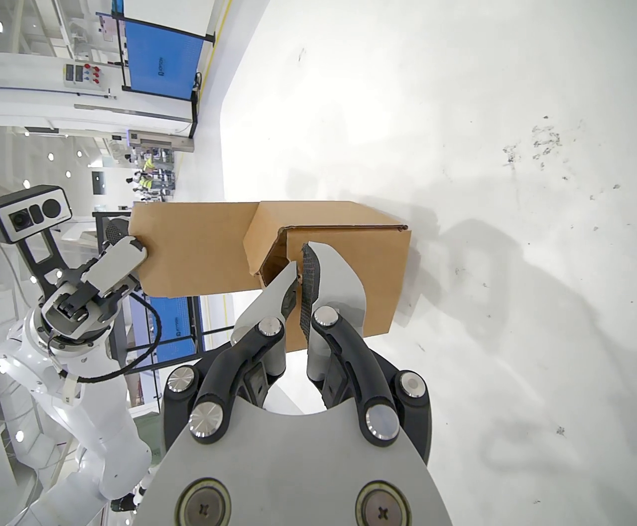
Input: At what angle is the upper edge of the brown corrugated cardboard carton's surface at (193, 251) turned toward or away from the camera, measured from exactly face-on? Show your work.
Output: Normal (right, down, forward): (0.21, 0.37, -0.90)
Result: toward by 20 deg
